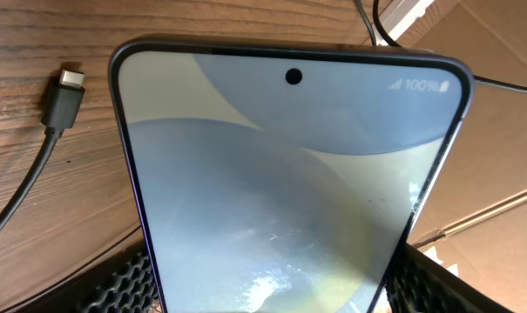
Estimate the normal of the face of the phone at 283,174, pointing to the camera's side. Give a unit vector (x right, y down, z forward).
(-0.03, 0.50, -0.86)
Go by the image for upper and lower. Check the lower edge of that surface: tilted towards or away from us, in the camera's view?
Away.
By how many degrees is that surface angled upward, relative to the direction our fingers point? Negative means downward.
-4
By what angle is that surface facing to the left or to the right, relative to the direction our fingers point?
Left by 1°.
